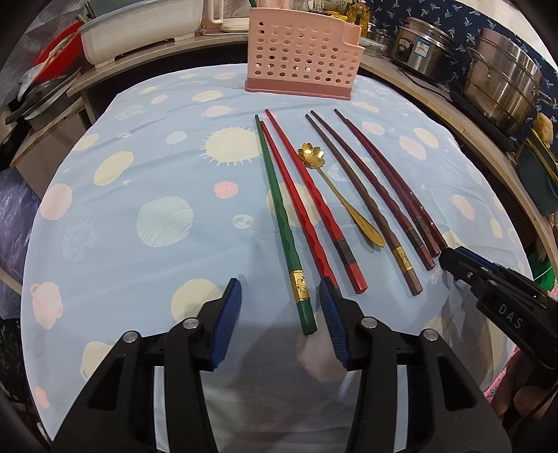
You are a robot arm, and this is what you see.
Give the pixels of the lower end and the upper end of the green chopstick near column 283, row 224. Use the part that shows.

column 310, row 334 and column 256, row 115

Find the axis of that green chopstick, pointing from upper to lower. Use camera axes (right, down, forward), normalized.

[0.19, 0.82, -0.54]

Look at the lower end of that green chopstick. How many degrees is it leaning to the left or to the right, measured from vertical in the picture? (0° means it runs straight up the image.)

14° right

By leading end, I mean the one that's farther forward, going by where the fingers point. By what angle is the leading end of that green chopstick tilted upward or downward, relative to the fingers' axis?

41° up

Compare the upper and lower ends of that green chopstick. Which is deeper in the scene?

upper

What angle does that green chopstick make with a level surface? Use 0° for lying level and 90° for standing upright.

1°

